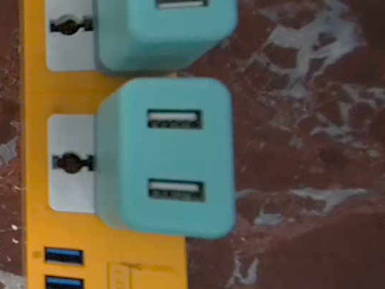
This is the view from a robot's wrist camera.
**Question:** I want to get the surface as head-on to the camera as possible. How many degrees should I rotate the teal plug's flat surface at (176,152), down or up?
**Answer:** Turn it down by 6°.

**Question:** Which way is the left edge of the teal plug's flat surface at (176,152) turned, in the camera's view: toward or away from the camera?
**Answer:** Toward.

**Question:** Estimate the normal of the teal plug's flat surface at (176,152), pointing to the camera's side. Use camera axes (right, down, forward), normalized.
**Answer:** x=0.25, y=-0.11, z=-0.96

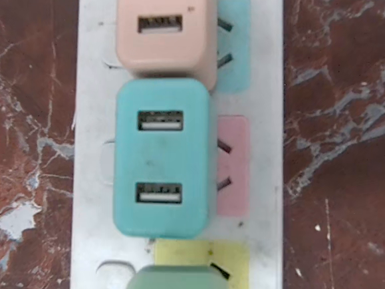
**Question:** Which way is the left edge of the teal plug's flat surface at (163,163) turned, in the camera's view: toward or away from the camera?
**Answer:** Away.

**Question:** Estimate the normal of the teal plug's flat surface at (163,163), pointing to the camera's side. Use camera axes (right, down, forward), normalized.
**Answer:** x=-0.11, y=-0.06, z=-0.99

